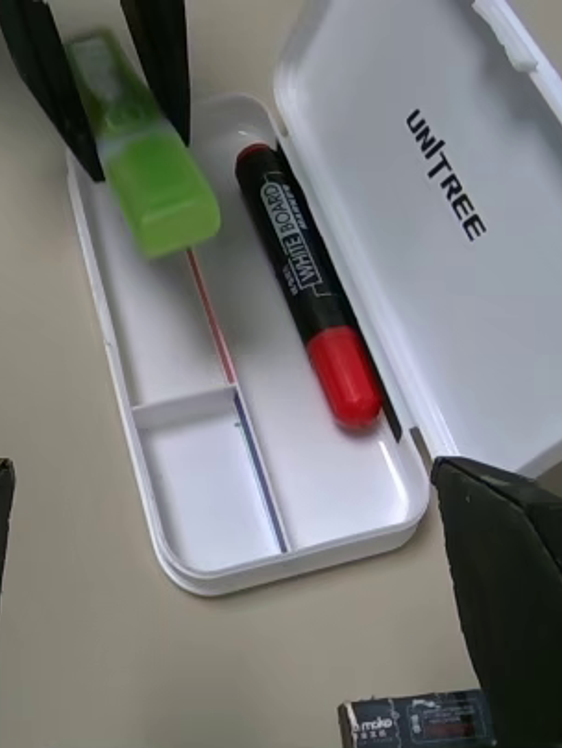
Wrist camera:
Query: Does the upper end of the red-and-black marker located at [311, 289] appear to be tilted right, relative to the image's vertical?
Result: No.
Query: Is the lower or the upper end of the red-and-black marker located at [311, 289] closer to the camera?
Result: Lower.
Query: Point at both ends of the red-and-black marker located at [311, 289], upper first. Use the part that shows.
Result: [251, 146] and [369, 427]
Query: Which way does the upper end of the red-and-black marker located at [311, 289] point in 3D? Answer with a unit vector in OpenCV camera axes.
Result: [-0.31, -0.84, 0.45]
